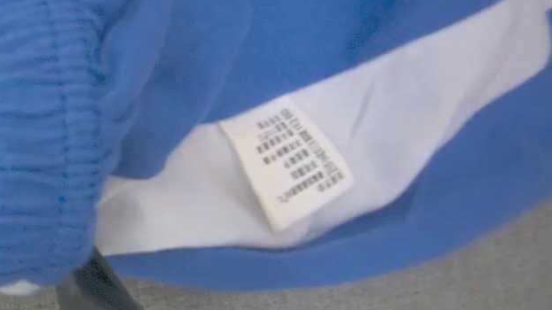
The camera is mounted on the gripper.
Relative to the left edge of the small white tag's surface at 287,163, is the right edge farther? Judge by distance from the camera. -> Yes
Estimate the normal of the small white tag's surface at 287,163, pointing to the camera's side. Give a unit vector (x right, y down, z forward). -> x=0.65, y=-0.30, z=-0.70
